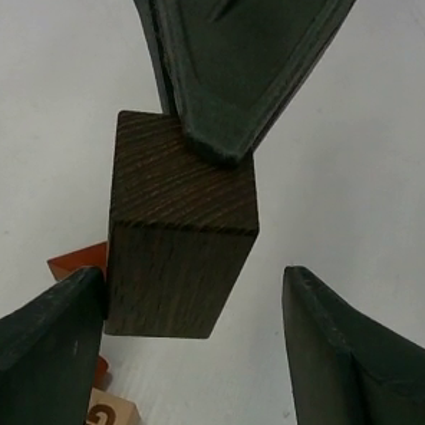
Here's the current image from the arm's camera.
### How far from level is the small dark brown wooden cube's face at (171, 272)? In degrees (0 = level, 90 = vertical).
90°

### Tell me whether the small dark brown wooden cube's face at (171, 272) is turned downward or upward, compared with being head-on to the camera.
downward

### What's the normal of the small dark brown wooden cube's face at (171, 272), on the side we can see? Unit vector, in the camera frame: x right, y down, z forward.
(0.03, 0.81, -0.58)

